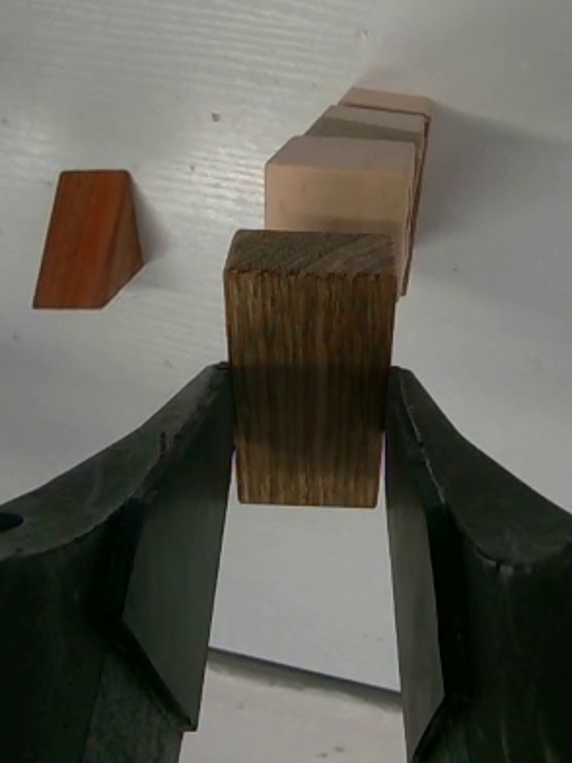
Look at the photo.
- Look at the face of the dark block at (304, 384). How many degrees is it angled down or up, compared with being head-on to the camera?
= 35 deg down
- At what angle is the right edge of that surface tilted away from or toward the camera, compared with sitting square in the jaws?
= 0 deg
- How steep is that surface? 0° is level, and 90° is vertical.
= 8 deg
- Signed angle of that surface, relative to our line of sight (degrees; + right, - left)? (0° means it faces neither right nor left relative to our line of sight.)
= -4
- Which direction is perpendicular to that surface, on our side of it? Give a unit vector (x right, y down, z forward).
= (-0.07, 0.57, -0.81)
